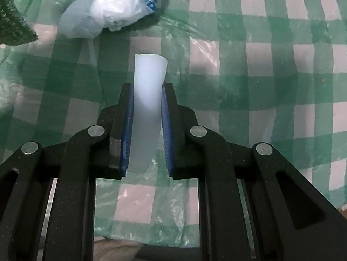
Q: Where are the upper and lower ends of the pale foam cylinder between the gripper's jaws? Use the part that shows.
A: (150, 54) and (142, 173)
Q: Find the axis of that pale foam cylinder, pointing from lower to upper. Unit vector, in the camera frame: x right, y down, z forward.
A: (0.06, -0.99, -0.16)
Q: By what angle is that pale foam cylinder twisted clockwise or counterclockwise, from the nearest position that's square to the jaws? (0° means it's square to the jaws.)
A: Clockwise by 4°.
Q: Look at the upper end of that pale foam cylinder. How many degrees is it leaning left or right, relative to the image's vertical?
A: Right by 4°.
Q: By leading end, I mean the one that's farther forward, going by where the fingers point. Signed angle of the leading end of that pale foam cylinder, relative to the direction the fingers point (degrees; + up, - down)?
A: 60
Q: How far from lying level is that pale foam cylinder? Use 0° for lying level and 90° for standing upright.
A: 4°.
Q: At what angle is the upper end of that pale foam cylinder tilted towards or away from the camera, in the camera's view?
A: Towards the camera by 6°.
